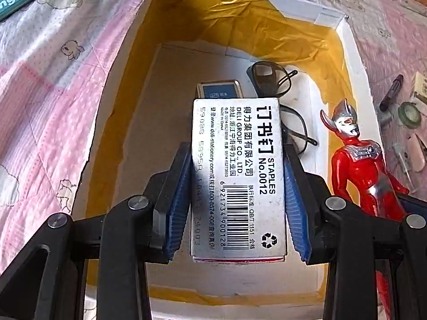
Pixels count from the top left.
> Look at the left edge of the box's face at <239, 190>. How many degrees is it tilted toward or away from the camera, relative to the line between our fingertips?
1° away
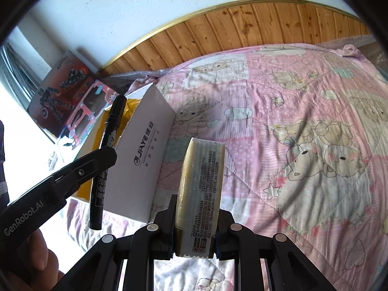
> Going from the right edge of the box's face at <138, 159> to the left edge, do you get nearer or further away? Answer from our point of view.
nearer
